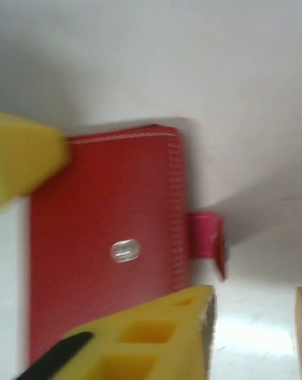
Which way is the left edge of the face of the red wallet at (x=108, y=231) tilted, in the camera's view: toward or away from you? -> away
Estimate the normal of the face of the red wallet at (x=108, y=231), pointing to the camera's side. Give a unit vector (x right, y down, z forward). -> [-0.43, -0.02, -0.90]
